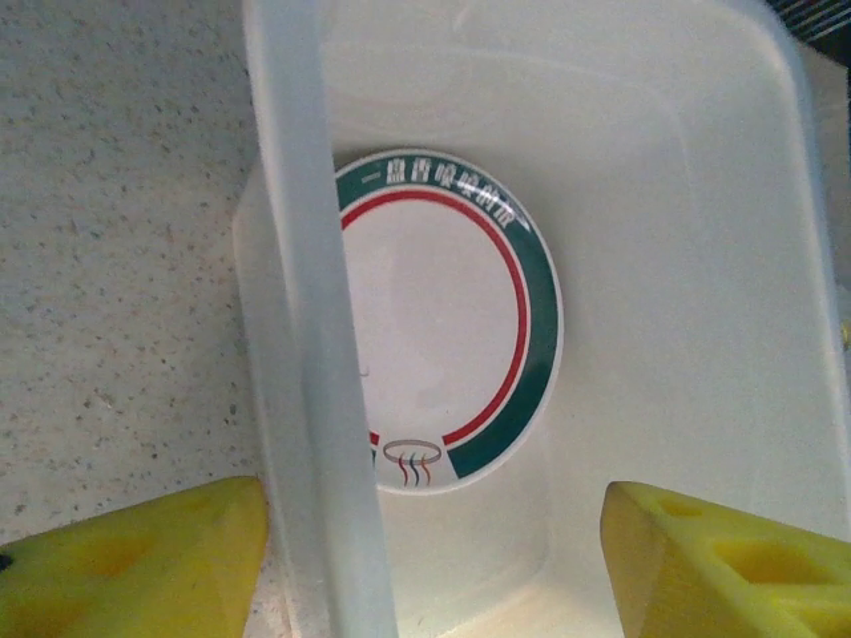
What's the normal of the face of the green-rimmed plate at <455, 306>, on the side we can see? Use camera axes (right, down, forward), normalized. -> x=0.44, y=0.00, z=-0.90
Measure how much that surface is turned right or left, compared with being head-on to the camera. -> right by 29 deg
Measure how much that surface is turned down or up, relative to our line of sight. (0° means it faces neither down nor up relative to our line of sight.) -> up by 1 deg
